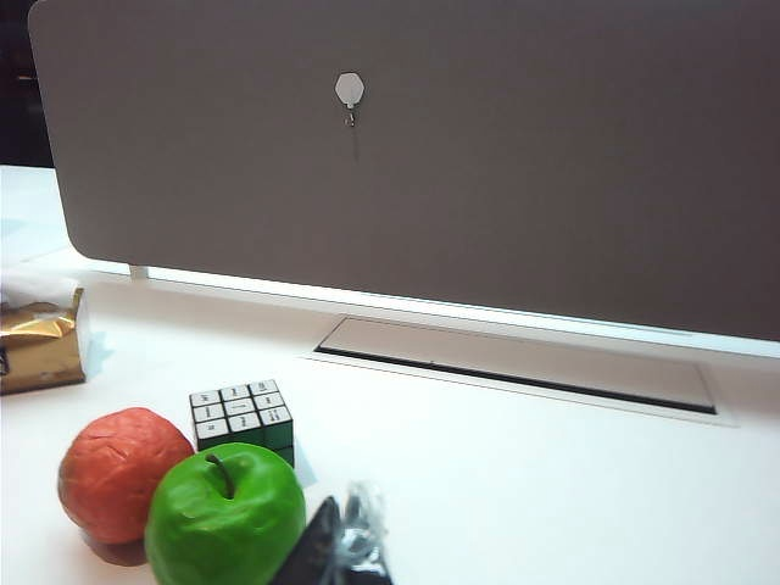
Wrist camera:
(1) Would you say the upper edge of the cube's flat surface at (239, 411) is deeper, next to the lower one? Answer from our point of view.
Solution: Yes
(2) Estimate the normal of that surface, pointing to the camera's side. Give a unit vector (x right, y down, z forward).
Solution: x=0.04, y=-0.94, z=-0.34
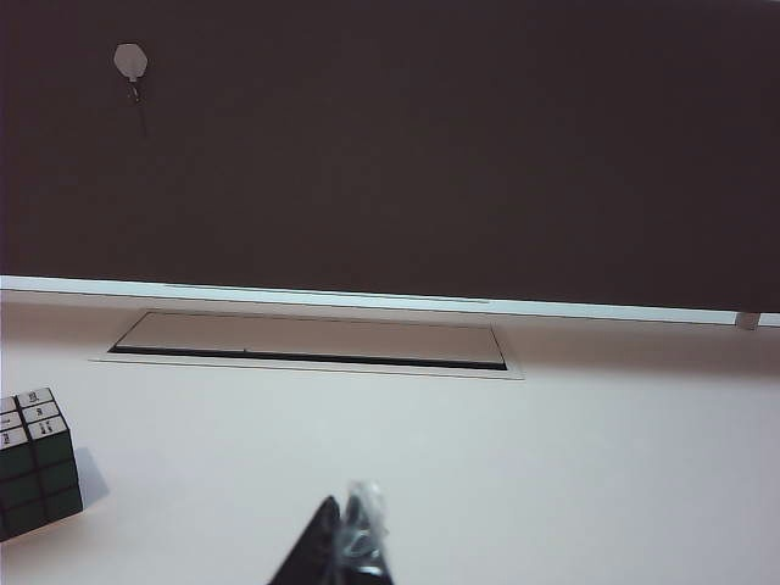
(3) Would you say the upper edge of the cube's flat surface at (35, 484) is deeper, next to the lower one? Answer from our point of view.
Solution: No
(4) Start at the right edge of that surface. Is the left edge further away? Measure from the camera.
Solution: No
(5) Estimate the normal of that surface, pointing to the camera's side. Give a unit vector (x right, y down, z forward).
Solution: x=0.66, y=0.29, z=-0.70
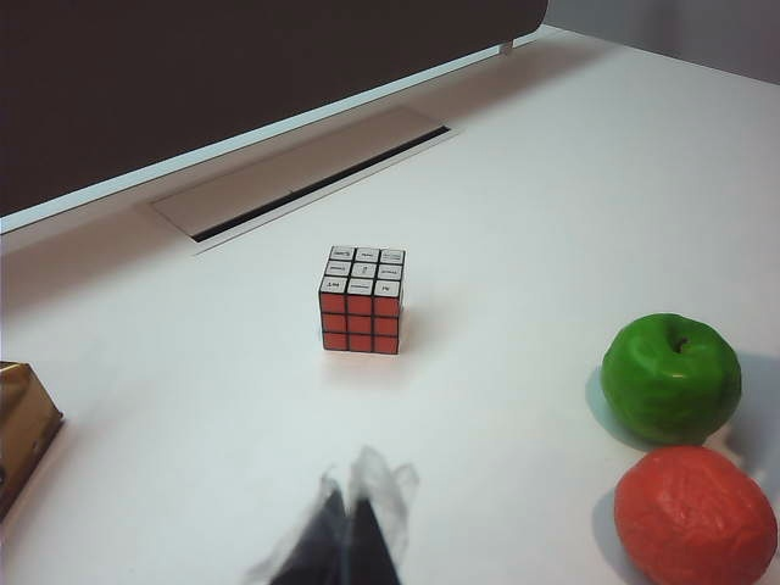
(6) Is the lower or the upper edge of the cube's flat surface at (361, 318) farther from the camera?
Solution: The lower edge
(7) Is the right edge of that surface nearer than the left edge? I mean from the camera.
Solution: Yes
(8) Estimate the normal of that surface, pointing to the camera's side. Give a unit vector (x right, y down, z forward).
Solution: x=-0.08, y=0.64, z=-0.76
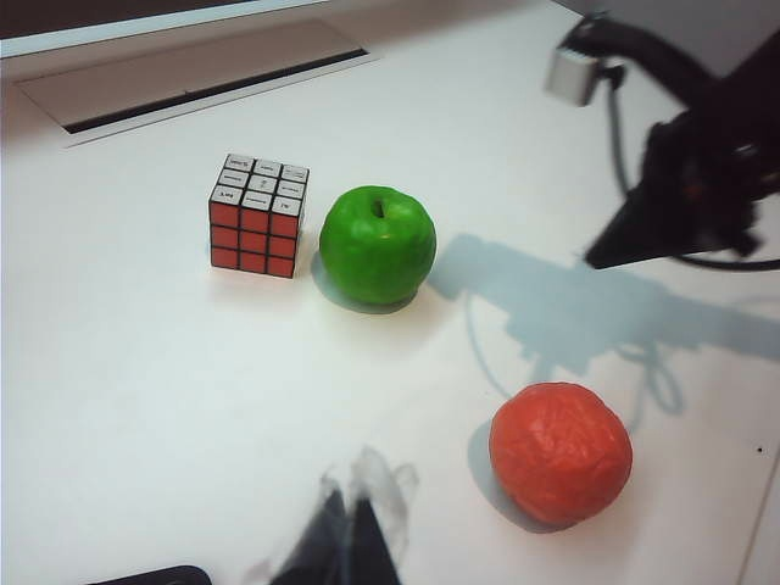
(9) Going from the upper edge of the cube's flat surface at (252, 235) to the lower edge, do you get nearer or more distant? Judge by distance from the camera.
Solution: More distant
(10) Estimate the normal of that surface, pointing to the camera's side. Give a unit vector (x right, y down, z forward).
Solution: x=-0.01, y=0.71, z=-0.70
